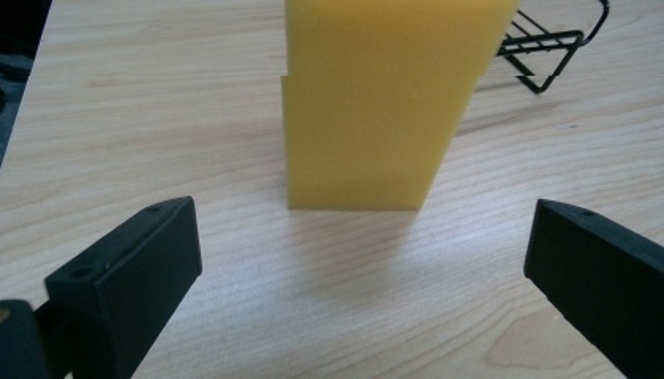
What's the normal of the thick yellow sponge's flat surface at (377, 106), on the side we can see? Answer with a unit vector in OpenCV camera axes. (0.02, 0.78, -0.62)
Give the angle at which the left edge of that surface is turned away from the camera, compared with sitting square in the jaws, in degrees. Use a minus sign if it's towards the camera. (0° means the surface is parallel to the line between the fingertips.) -1
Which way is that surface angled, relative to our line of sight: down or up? Down
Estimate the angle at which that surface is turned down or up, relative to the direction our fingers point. 34 degrees down
